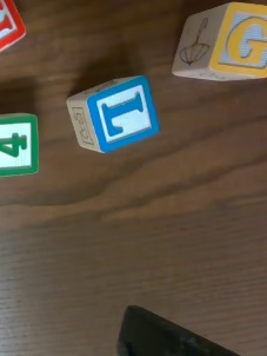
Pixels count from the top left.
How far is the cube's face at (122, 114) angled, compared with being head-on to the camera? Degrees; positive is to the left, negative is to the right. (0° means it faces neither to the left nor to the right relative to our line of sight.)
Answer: -26
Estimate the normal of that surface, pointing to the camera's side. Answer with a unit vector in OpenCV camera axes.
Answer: [0.45, 0.18, -0.87]
